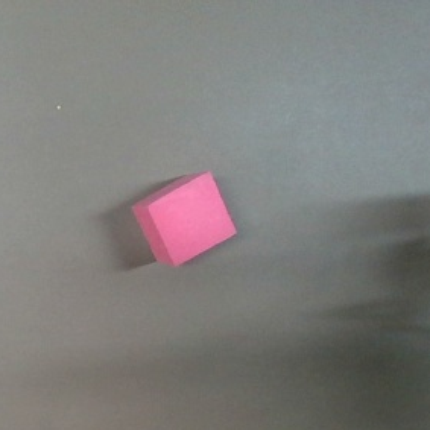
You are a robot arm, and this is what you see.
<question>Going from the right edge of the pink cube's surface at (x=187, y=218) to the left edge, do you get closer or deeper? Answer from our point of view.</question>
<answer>closer</answer>
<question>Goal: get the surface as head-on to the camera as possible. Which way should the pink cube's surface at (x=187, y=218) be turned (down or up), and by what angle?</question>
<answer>turn it 1 deg up</answer>
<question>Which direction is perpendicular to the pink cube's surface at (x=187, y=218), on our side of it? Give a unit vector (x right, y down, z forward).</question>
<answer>(0.32, 0.02, -0.95)</answer>
